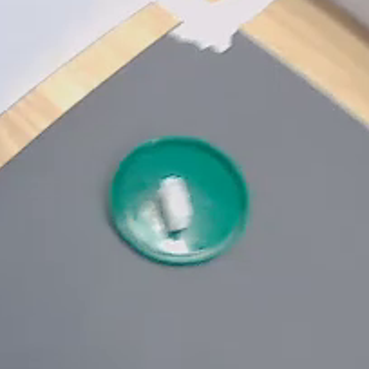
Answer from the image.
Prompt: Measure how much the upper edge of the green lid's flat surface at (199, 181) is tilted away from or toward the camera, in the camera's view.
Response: 26 deg away

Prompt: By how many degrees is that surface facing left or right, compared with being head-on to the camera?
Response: 10 deg right

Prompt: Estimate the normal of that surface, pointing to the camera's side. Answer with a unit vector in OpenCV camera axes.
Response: x=0.14, y=-0.43, z=-0.89

